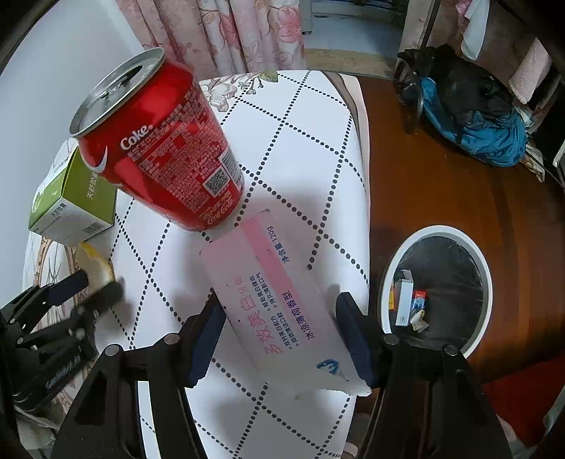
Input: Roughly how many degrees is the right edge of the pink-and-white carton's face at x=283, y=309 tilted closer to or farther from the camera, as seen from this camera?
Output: 7° closer.
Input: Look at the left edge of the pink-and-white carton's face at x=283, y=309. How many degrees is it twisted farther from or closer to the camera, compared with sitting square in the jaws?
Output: 8° farther.
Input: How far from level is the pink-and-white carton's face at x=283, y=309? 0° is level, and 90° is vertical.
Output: 4°.
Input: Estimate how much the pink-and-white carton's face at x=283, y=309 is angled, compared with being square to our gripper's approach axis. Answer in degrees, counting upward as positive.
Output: 26
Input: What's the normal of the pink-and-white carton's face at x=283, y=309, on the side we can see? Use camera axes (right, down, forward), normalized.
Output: (-0.12, -0.23, -0.97)
